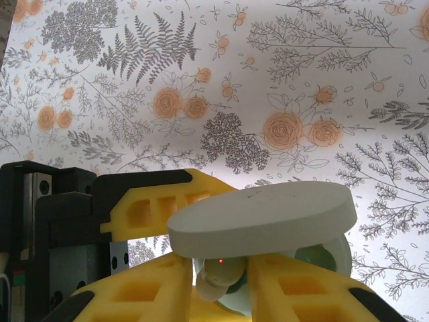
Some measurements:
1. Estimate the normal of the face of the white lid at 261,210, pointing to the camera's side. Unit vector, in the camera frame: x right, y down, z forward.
[-0.17, -0.98, -0.08]
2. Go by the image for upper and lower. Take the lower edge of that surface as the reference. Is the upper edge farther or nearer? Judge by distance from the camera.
Farther.
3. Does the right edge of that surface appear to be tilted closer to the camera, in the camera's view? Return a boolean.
True
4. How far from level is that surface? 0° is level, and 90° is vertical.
77°.
